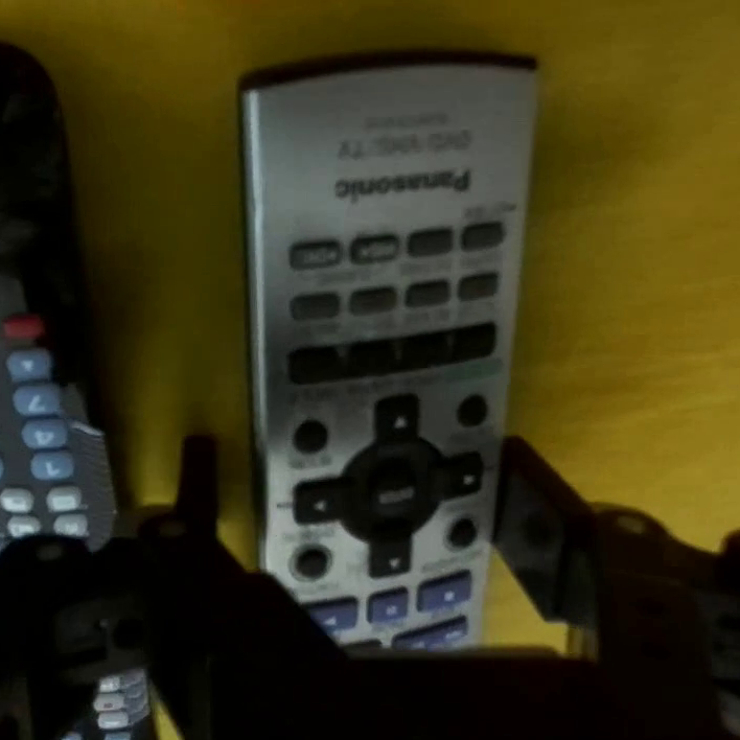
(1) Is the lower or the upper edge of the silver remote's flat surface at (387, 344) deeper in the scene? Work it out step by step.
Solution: Normal (right, down, forward): (0.35, 0.35, -0.87)
Result: the lower edge
